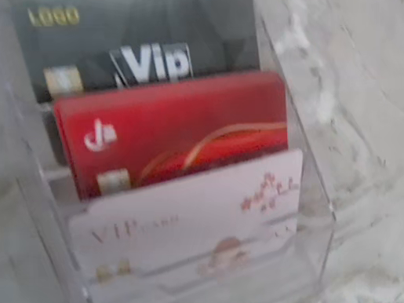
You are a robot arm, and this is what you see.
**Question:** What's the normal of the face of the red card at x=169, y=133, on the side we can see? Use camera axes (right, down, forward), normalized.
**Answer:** [0.37, 0.21, -0.90]

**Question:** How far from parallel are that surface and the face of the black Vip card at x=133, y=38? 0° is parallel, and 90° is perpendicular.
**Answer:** 1°

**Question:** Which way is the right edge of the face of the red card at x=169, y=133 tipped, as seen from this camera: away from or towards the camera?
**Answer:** Away from the camera

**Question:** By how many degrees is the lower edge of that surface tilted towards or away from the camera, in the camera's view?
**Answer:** Away from the camera by 12°

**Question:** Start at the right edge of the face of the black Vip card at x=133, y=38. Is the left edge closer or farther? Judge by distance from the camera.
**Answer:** Closer

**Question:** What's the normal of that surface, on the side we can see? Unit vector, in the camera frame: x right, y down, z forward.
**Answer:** [0.38, 0.20, -0.90]

